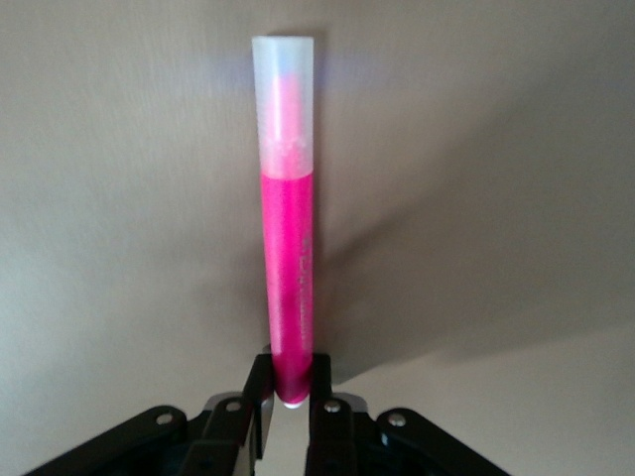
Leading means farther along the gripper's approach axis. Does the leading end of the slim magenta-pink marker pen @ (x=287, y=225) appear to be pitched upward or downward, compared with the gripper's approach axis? down
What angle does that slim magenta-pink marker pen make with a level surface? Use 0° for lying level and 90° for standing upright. 4 degrees
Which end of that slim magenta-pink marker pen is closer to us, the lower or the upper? upper
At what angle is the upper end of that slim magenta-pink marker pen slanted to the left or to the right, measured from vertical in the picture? left by 2 degrees
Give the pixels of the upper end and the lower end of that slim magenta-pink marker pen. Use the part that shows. (x=282, y=36) and (x=293, y=407)
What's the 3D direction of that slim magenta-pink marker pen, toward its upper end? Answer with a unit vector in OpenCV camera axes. x=0.00, y=-0.91, z=-0.41
